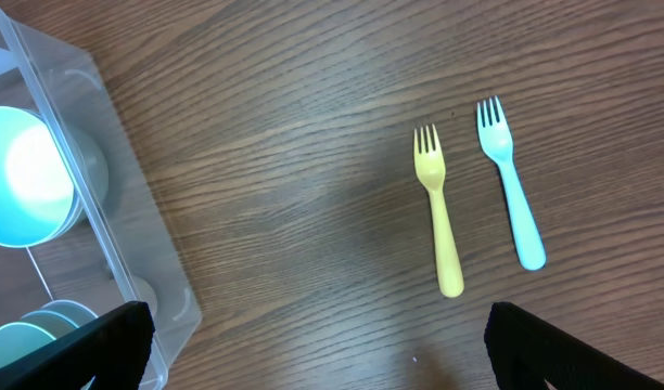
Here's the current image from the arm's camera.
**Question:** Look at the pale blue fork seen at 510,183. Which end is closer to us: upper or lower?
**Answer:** upper

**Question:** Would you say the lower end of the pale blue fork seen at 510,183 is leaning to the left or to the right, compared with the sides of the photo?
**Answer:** right

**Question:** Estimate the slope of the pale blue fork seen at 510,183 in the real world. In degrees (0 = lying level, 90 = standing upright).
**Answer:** 1 degree

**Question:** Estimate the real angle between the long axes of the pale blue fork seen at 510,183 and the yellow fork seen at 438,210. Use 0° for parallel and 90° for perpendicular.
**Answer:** 8 degrees

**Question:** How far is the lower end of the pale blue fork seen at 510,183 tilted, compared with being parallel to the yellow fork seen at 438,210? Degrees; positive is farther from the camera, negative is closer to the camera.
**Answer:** 3

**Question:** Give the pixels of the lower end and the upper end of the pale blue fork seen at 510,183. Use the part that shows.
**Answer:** 538,269 and 484,100

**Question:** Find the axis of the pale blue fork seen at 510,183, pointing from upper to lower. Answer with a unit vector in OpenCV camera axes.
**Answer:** [0.35, 0.93, 0.11]

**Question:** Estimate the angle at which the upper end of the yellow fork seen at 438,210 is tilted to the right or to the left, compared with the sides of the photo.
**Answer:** left by 11 degrees

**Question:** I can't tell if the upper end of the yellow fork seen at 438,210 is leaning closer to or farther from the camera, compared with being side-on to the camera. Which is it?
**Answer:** closer

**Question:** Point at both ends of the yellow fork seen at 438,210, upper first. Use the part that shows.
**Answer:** 422,126 and 454,297

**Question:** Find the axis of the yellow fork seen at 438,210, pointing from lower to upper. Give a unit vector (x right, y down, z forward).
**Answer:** [-0.22, -0.97, -0.11]

